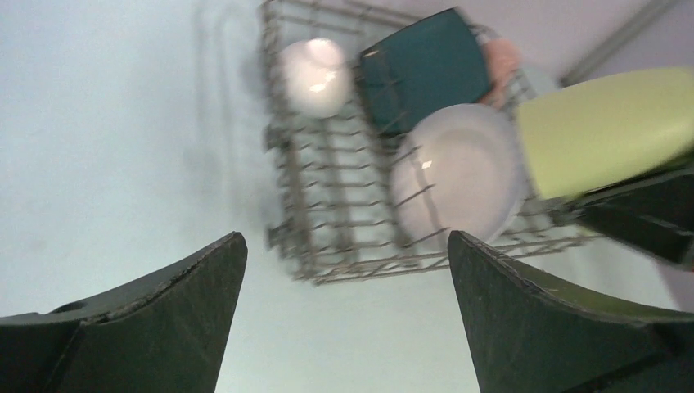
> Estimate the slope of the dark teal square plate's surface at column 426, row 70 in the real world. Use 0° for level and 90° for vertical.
47°
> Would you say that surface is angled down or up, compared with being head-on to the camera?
Up
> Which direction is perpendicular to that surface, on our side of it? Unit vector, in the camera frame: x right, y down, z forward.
x=-0.41, y=-0.20, z=-0.89
